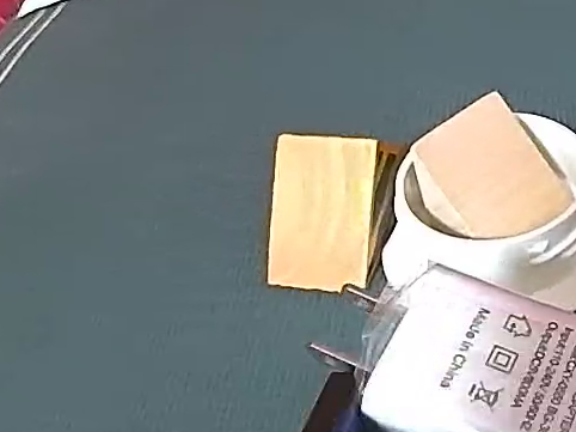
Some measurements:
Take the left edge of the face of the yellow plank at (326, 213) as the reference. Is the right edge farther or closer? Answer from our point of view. closer
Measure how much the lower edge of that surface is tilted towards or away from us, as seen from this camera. 0°
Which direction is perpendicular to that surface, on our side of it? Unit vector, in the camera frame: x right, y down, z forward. (-0.46, 0.00, -0.89)
